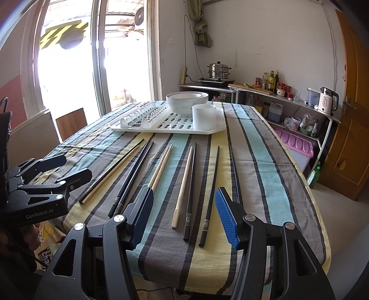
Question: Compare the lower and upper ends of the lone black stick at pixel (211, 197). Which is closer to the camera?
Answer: the lower end

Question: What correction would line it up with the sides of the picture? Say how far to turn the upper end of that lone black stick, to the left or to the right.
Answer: turn it to the left by 10°

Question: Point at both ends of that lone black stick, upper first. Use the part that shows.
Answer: (218, 146) and (201, 247)

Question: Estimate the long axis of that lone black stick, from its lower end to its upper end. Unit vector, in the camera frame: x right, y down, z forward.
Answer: [0.26, -0.49, 0.83]

